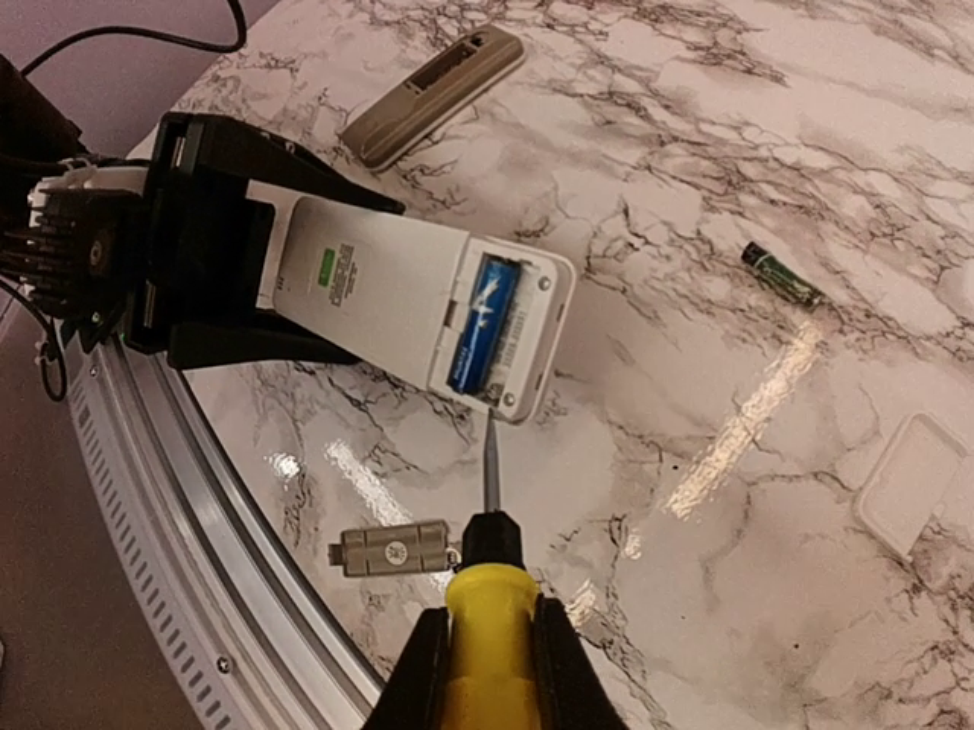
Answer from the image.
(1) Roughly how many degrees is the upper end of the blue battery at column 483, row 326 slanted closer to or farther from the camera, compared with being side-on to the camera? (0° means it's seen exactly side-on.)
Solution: 5° closer
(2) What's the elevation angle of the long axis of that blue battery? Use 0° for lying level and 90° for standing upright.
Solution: 20°
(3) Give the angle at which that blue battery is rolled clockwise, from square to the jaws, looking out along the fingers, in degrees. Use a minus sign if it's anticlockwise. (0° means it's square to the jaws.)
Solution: 19
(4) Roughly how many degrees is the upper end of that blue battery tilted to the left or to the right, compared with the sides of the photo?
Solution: 18° right
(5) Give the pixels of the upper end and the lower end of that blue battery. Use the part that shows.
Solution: column 505, row 260 and column 462, row 393
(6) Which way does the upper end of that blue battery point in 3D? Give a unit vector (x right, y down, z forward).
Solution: [0.31, -0.94, -0.16]
